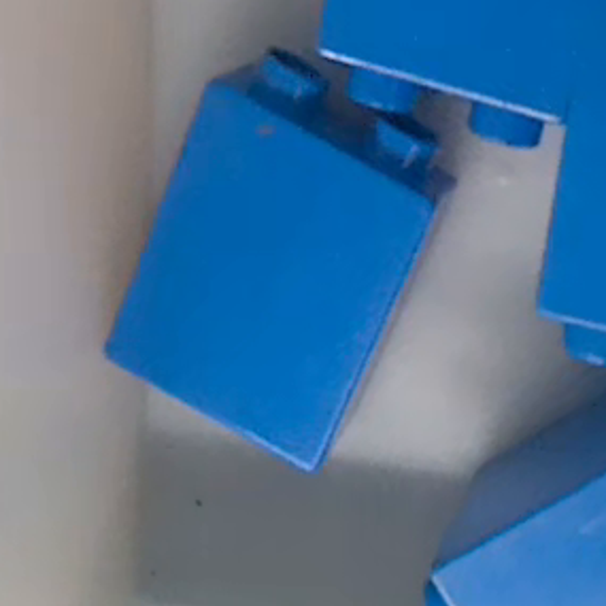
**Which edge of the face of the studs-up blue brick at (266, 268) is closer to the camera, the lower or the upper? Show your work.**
Normal (right, down, forward): (-0.32, 0.22, -0.92)
Result: The upper edge

